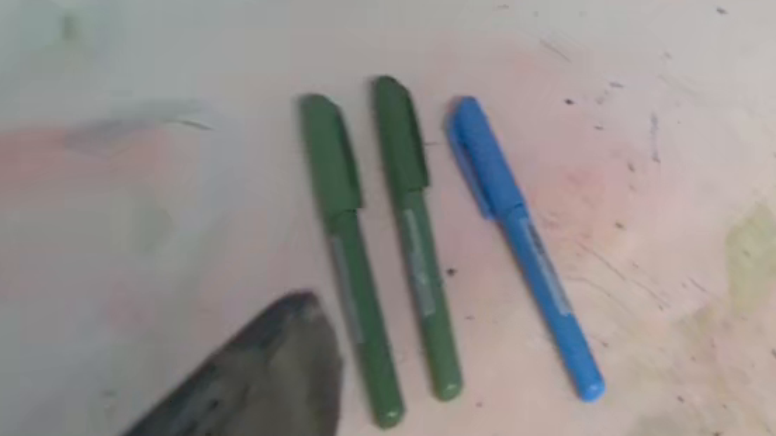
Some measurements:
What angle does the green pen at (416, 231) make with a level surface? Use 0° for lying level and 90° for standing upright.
0°
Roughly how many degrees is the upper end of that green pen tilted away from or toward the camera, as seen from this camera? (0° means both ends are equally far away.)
away by 28°
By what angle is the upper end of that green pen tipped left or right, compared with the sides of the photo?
left by 11°
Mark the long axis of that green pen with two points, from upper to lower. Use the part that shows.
(386, 76) and (449, 400)
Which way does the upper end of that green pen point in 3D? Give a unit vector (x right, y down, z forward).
(-0.22, -0.85, 0.48)
